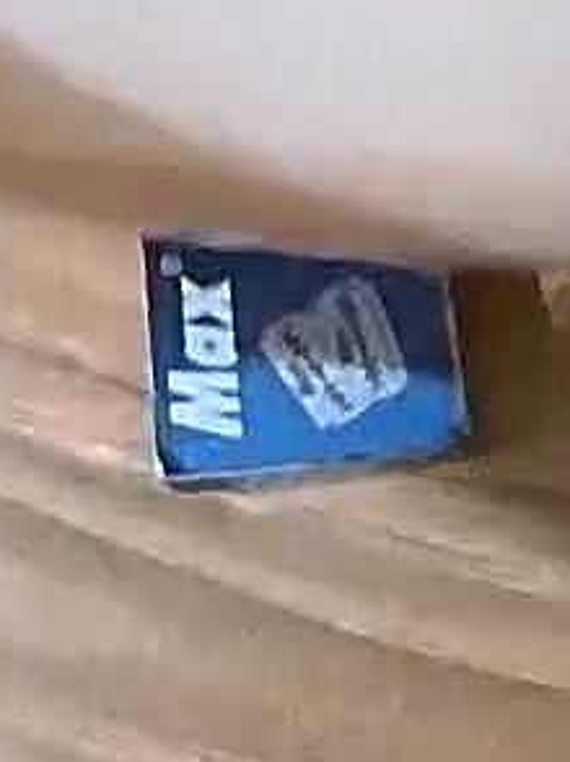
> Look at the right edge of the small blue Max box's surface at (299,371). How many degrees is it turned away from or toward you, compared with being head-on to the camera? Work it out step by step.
Normal (right, down, forward): (-0.09, -0.15, -0.98)
Result: 5° toward
